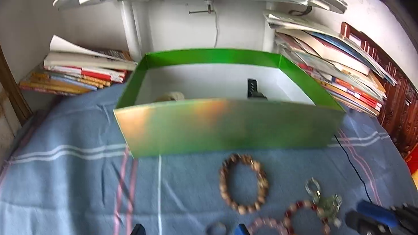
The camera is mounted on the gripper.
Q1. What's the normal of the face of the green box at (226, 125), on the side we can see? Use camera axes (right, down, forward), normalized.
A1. (0.13, 0.61, -0.78)

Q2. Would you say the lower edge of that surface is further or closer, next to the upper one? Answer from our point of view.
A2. Further

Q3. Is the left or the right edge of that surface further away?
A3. Right

